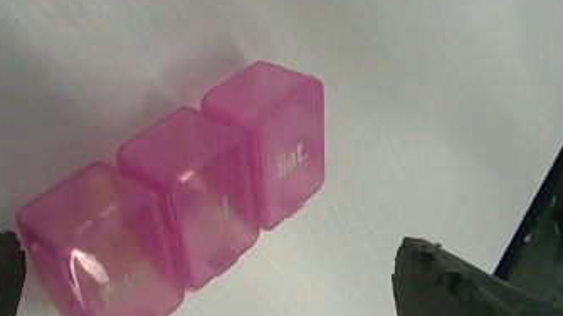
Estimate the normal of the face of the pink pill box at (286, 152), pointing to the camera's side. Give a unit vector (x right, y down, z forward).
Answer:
(0.79, 0.23, -0.57)
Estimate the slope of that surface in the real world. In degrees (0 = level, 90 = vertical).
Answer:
6 deg.
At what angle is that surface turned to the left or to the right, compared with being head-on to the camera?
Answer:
55 deg right.
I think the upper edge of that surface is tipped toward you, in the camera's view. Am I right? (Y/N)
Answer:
Y
